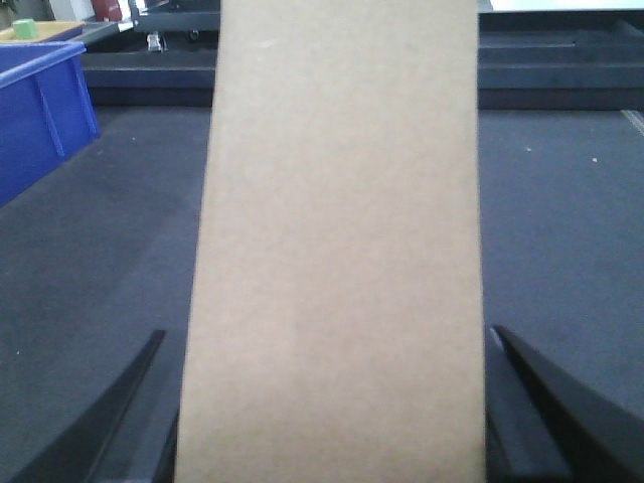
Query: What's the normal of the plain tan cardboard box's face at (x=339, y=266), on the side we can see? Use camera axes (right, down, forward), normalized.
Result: [-0.03, -0.13, -0.99]
